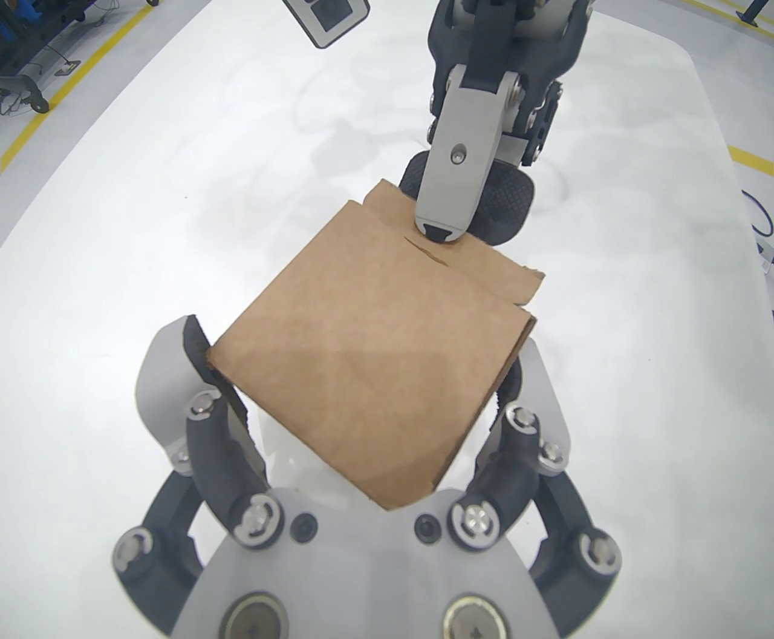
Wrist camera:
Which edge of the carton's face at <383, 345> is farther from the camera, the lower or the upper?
The upper edge.
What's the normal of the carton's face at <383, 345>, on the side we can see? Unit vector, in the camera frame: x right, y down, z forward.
x=0.10, y=-0.34, z=-0.93
